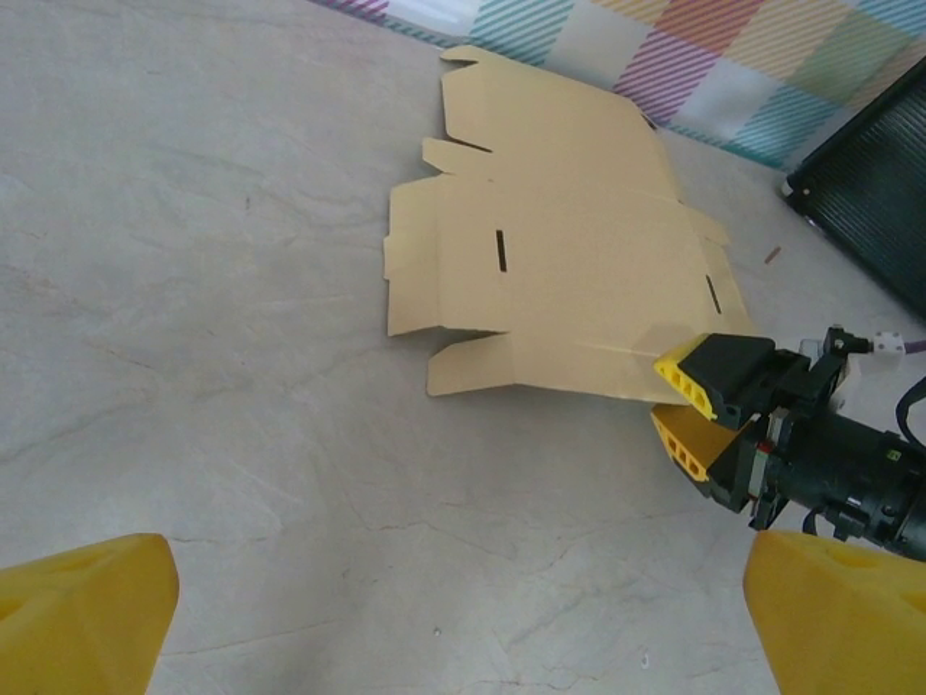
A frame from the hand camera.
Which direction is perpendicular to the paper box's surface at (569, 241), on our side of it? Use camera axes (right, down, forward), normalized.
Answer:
(0.33, -0.53, -0.78)
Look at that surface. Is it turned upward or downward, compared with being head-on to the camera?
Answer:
up
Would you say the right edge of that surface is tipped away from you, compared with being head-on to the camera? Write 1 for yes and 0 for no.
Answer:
1
